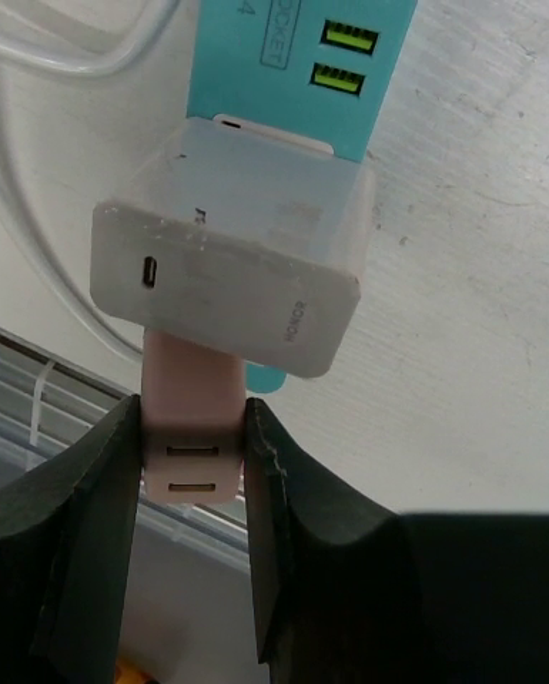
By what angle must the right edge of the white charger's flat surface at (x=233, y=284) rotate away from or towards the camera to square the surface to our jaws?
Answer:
turn it away from the camera by 15°
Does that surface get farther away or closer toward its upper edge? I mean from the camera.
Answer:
closer
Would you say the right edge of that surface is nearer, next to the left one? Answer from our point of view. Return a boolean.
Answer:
true
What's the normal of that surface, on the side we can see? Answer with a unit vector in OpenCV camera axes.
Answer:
x=-0.19, y=0.58, z=-0.79
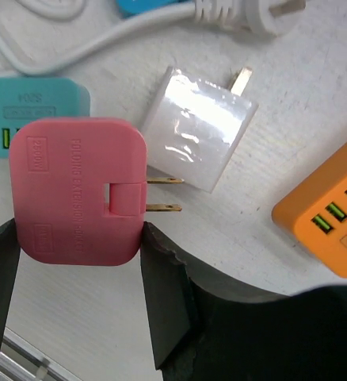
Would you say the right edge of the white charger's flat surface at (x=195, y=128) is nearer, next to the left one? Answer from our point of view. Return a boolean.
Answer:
false
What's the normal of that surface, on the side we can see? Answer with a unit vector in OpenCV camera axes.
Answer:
x=0.09, y=0.17, z=-0.98
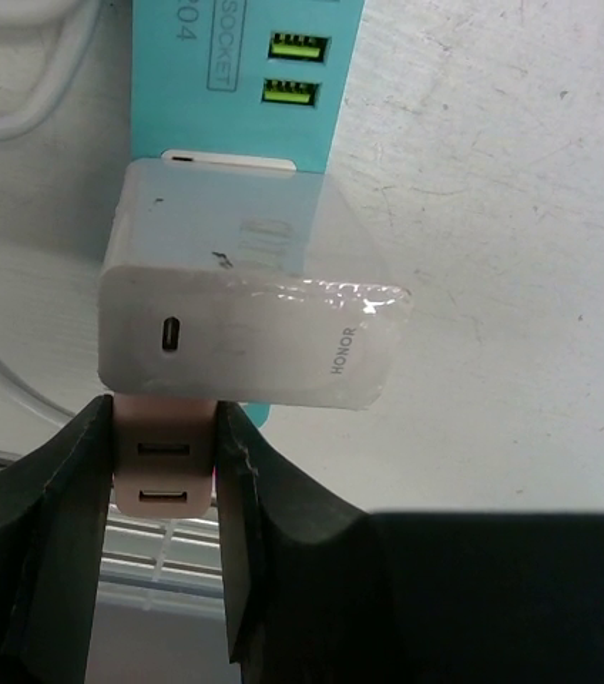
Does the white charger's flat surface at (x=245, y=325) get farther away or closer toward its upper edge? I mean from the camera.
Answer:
closer
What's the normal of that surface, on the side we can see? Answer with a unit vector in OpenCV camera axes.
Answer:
x=0.17, y=0.56, z=-0.81
